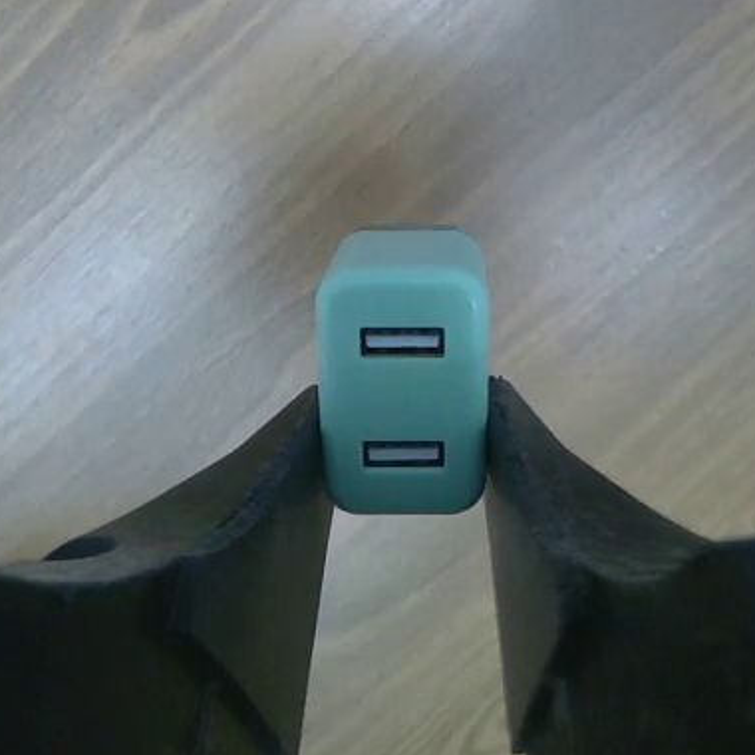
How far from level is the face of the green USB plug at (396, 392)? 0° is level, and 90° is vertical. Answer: 4 deg
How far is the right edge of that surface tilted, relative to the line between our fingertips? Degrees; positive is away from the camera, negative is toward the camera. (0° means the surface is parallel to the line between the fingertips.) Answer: 1
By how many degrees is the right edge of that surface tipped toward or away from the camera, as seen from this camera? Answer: Toward by 2 deg
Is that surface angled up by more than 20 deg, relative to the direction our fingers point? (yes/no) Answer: Yes
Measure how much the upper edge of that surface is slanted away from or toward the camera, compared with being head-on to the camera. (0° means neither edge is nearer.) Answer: Toward by 21 deg
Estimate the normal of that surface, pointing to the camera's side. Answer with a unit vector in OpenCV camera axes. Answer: x=-0.05, y=0.34, z=-0.94
